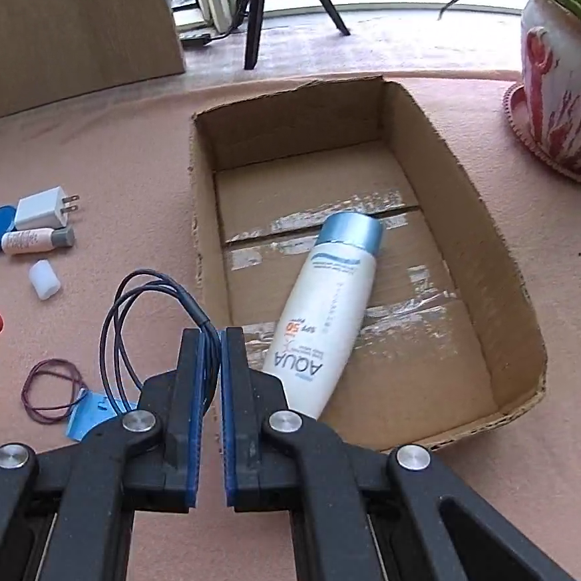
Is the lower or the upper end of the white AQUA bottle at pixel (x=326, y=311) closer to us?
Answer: The lower end
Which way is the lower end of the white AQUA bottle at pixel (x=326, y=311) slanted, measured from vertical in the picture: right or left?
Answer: Left
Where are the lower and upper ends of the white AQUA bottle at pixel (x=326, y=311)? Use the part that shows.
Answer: (x=286, y=408) and (x=360, y=212)
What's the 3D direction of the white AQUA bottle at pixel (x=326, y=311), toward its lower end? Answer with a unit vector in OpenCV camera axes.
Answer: [-0.35, 0.82, -0.44]
